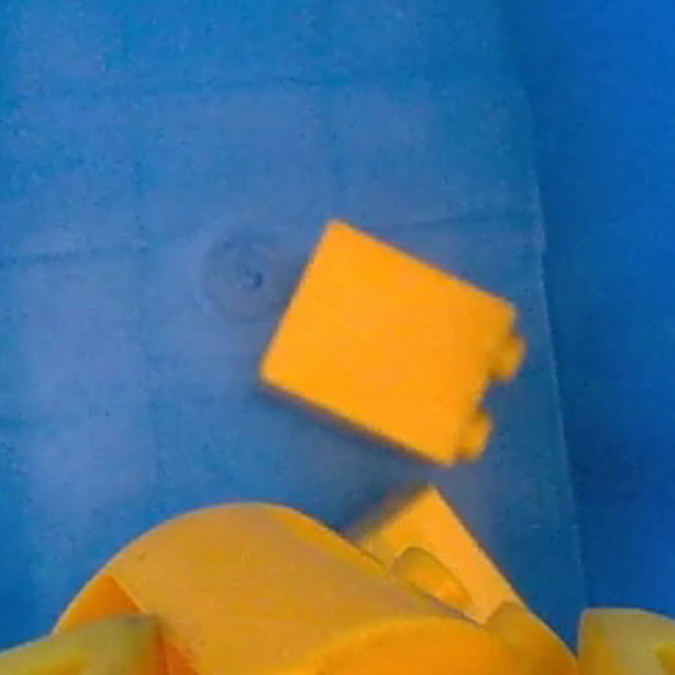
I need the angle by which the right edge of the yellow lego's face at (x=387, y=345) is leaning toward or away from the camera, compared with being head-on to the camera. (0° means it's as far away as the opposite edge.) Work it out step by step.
Normal (right, down, forward): x=0.11, y=-0.12, z=-0.99
Result: Away by 9°.

